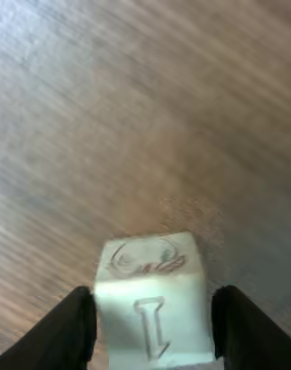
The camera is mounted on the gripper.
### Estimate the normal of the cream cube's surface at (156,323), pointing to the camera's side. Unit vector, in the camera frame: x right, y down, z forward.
[-0.04, 0.19, -0.98]

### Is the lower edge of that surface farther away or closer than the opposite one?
Farther away.

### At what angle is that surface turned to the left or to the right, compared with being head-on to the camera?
0 deg.

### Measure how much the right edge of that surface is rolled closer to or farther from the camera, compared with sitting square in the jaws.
0 deg.

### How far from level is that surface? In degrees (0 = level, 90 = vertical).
3 deg.

